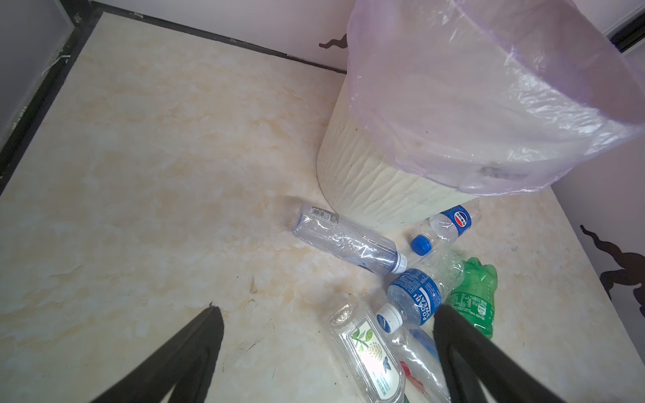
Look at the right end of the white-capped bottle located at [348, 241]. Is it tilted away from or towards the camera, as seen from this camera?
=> Away
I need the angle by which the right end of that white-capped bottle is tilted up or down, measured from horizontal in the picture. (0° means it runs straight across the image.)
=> 25 degrees down
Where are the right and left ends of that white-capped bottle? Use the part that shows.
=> [406, 268] and [296, 217]
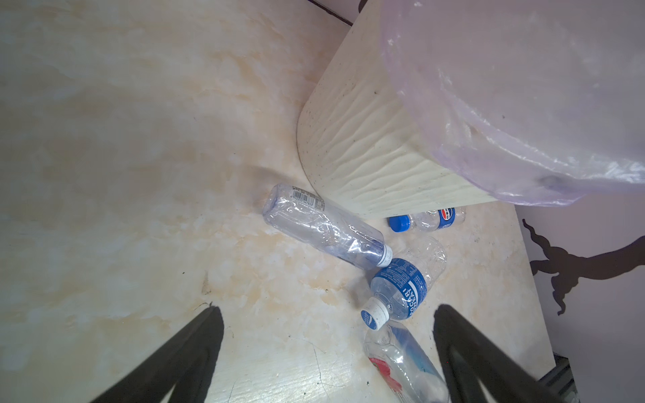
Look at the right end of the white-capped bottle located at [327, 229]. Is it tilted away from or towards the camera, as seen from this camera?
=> Away
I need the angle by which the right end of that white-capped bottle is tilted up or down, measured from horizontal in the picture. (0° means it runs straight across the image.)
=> 27 degrees down
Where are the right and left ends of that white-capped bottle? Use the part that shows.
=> [390, 261] and [267, 199]
